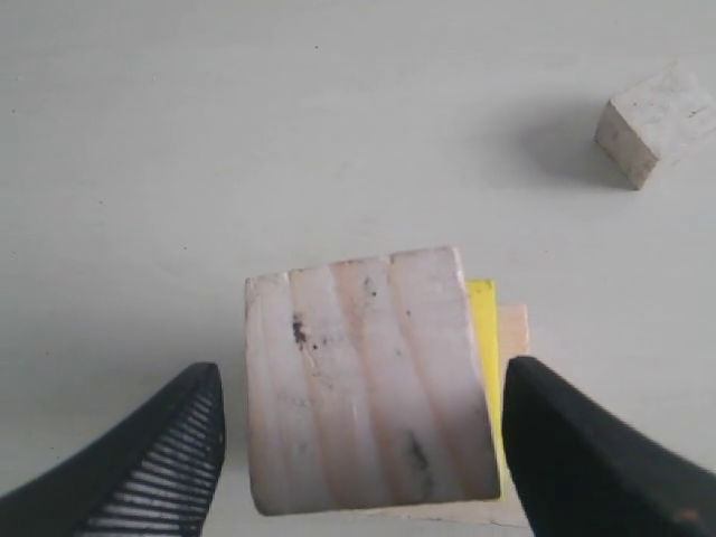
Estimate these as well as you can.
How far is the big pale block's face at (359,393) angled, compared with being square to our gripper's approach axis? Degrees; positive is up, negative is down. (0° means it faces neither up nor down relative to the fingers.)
36
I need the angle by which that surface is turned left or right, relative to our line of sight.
12 degrees left
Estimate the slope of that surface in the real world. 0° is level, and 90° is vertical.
2 degrees
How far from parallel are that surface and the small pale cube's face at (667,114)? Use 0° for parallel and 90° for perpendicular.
2 degrees
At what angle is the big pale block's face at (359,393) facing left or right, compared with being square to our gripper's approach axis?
16 degrees left
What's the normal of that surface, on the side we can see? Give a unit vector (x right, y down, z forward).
(-0.20, -0.24, -0.95)
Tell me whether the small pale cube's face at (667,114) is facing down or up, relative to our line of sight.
up
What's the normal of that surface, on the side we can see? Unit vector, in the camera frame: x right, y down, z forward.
(-0.23, -0.24, -0.94)
